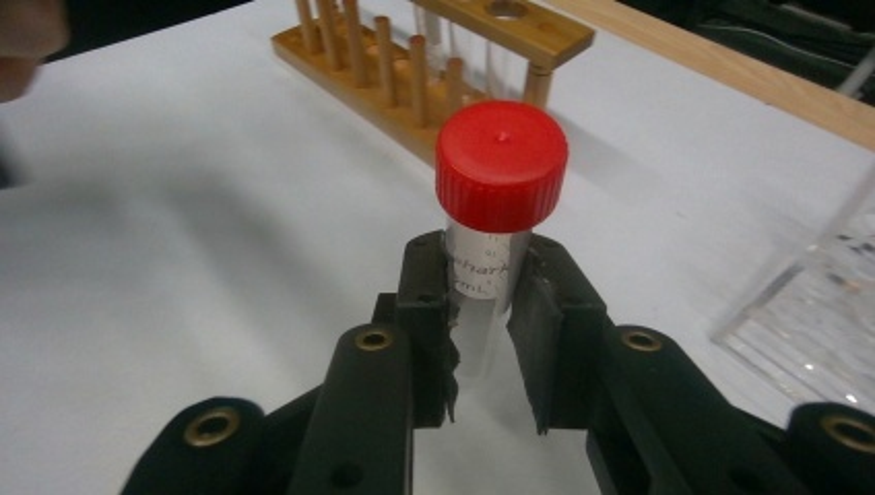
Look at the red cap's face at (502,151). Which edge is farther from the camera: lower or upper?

upper

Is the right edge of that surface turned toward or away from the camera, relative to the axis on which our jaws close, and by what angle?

3 degrees toward

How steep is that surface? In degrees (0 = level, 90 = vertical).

7 degrees

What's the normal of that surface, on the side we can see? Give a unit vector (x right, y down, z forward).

(-0.04, -0.52, -0.85)

